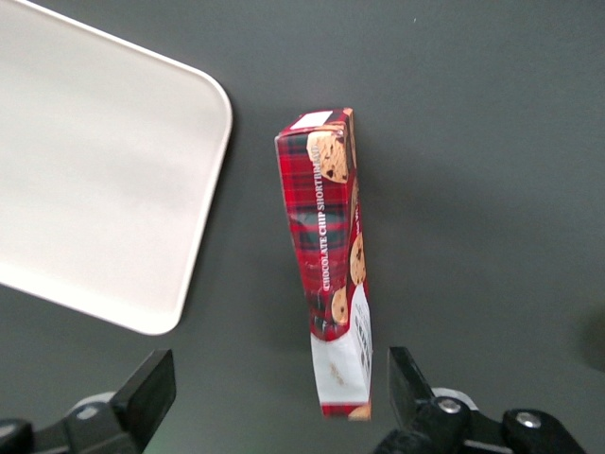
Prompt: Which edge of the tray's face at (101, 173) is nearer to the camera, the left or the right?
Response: right

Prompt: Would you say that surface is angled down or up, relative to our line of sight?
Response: down

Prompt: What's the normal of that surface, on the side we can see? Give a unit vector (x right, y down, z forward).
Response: x=-0.10, y=0.39, z=-0.92

